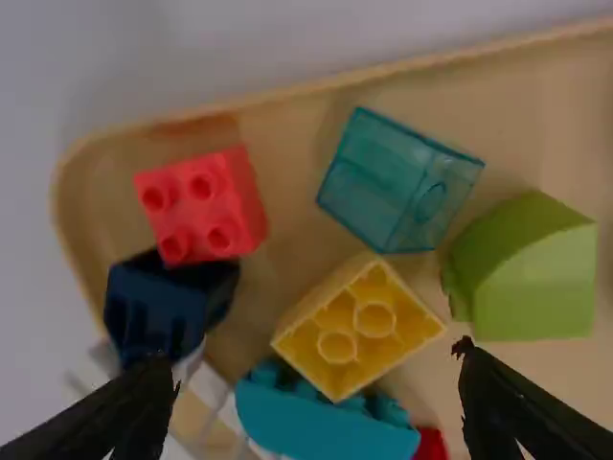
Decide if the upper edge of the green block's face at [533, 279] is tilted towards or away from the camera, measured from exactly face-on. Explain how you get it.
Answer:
Normal (right, down, forward): x=-0.23, y=0.36, z=-0.90
Result: towards
